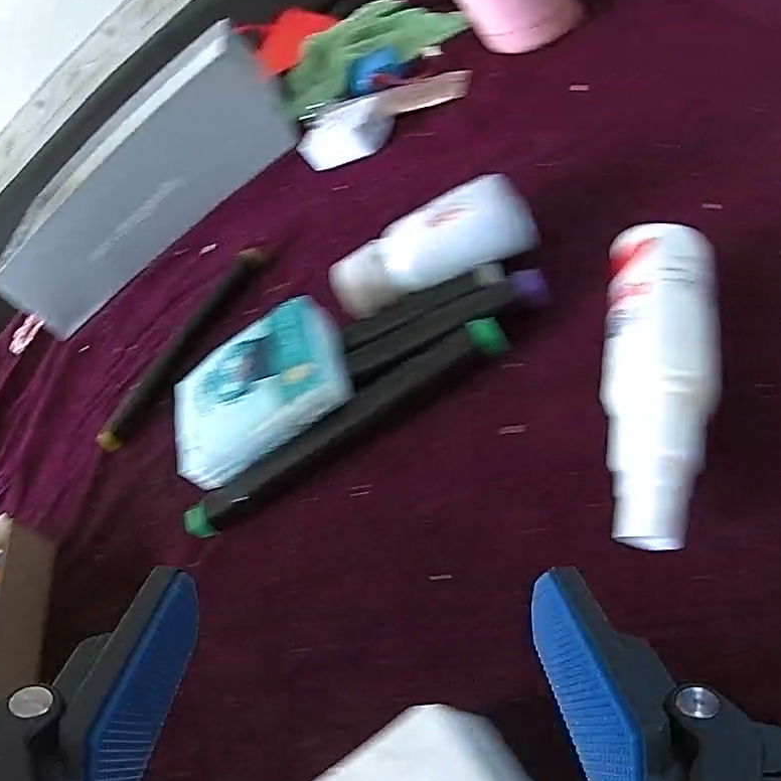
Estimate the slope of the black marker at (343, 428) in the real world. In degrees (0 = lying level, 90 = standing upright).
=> 0 degrees.
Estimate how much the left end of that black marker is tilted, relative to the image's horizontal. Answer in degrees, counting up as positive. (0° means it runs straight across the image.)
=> -34
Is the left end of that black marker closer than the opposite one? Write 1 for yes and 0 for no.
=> 0
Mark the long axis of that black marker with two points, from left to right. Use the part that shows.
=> (188, 532) and (498, 323)
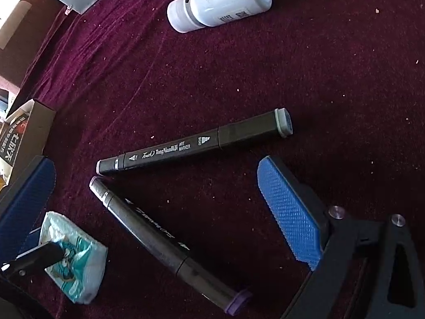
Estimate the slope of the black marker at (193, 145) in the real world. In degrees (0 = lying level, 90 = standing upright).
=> 1 degree.
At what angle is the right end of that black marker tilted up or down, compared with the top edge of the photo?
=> Up by 15 degrees.
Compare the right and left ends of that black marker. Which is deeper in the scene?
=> Left.
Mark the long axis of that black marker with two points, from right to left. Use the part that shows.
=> (290, 115) and (95, 167)
